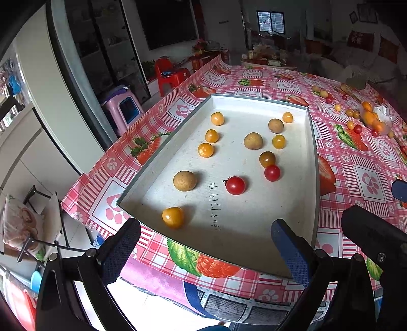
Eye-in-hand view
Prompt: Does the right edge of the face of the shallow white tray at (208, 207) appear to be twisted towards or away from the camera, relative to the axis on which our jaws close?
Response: towards

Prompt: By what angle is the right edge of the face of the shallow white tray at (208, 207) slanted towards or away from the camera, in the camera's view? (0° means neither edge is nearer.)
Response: towards by 8°

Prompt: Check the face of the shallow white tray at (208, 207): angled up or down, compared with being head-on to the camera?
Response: up

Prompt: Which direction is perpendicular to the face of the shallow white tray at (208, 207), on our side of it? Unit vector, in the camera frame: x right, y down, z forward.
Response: x=-0.16, y=-0.68, z=-0.72

